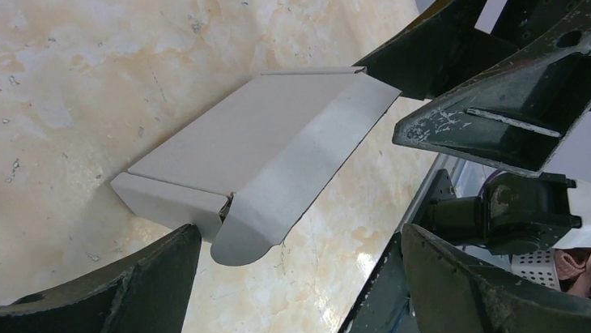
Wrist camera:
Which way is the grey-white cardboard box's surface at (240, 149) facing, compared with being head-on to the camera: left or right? left
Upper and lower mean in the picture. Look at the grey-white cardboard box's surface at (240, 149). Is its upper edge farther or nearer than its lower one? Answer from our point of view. farther
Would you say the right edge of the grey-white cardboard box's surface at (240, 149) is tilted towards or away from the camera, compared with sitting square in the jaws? towards
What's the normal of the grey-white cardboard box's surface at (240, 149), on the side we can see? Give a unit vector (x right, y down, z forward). x=-0.27, y=-0.80, z=-0.54
